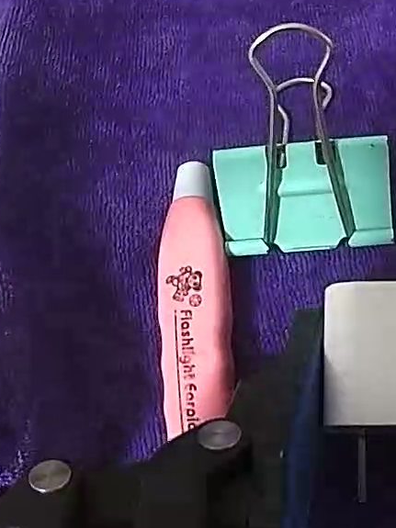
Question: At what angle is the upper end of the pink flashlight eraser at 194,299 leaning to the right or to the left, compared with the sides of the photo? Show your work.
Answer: Ends: upper 192,161; lower 203,437
Result: left by 2°

